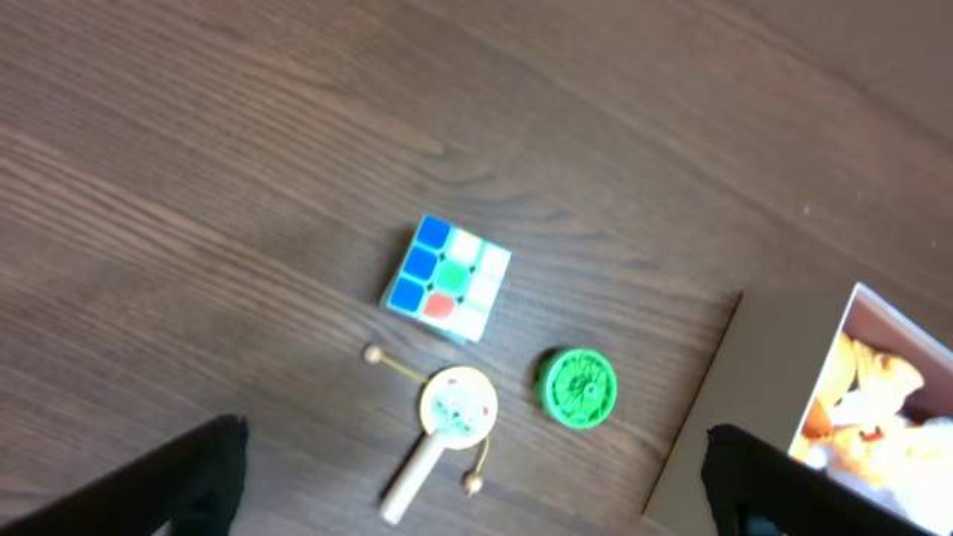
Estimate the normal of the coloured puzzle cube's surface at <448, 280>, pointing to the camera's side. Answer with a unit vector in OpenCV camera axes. (0.25, -0.12, -0.96)
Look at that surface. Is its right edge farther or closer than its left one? Farther.
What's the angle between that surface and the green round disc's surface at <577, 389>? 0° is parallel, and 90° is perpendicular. 3 deg.
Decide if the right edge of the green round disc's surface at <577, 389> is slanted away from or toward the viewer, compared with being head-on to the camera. Away from the viewer.
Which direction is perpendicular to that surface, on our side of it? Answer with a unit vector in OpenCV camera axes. (0.21, -0.10, -0.97)
